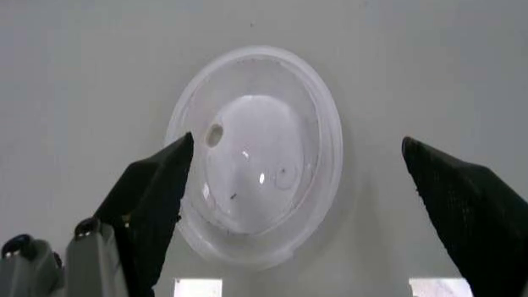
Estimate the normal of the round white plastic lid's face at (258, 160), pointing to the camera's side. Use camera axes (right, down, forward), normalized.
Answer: [-0.15, -0.44, -0.89]
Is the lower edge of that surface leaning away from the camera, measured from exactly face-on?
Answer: no
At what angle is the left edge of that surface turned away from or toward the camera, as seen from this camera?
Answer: 10° away
